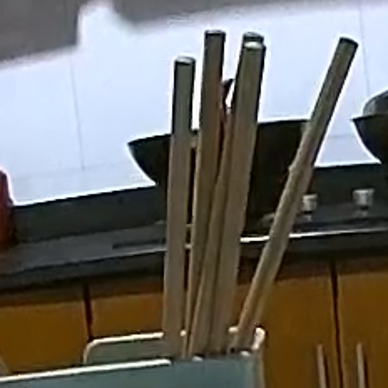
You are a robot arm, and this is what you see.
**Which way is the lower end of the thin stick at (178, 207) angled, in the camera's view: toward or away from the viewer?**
away

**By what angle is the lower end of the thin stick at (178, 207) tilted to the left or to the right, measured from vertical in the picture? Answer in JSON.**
{"direction": "left", "degrees": 3}

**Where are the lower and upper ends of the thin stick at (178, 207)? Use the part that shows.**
(171, 357) and (186, 59)

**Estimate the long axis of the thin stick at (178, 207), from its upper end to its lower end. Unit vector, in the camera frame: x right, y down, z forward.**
[-0.05, 0.91, 0.40]

